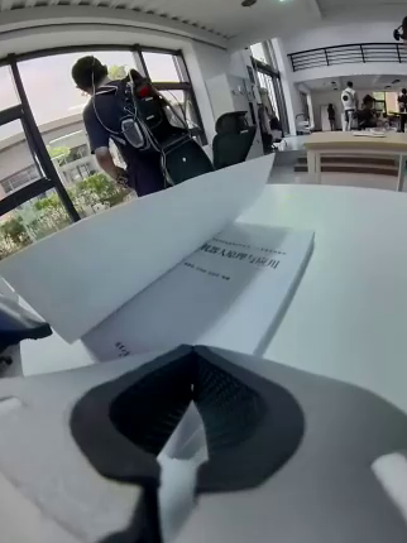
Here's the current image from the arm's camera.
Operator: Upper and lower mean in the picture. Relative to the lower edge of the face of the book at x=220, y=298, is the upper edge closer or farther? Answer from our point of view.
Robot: farther
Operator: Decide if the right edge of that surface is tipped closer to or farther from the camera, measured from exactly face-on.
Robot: closer to the camera
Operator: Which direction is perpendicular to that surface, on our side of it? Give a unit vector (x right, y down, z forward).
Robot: x=-0.23, y=-0.77, z=-0.60
